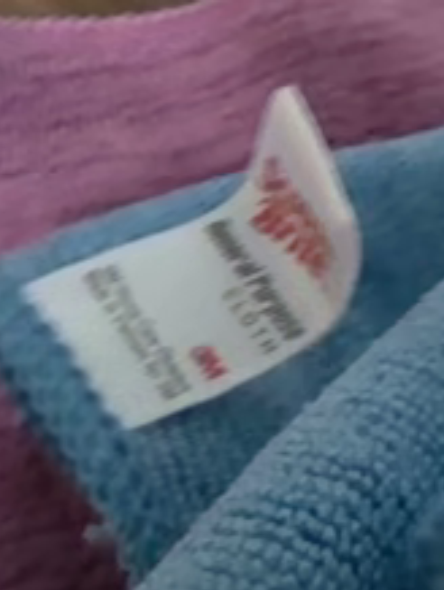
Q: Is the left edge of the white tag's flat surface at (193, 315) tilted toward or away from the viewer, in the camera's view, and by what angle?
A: toward by 2°
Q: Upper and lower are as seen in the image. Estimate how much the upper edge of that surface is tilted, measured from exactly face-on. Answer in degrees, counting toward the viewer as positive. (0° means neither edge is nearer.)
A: -33
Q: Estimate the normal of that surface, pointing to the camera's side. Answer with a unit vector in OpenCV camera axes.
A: (0.06, -0.56, -0.83)
